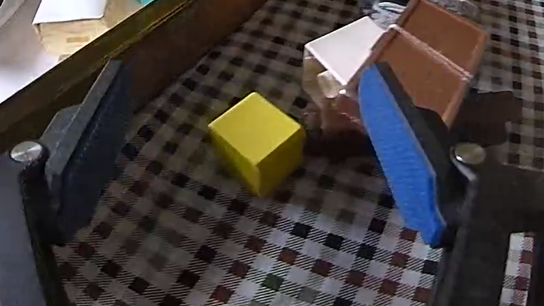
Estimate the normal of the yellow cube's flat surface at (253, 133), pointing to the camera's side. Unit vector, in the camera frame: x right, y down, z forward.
(-0.04, -0.49, -0.87)

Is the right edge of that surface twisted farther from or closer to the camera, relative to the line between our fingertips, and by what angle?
closer by 5°

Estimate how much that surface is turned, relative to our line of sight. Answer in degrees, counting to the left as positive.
5

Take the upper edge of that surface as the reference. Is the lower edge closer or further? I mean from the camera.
closer

